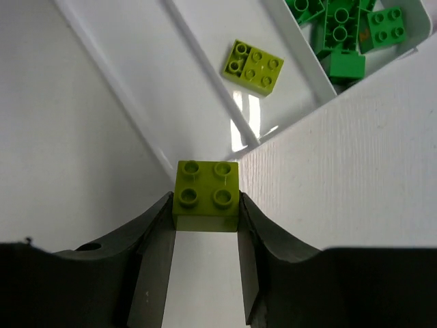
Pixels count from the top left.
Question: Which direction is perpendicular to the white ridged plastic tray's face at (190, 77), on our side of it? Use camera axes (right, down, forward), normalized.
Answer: [0.07, 0.07, -0.99]

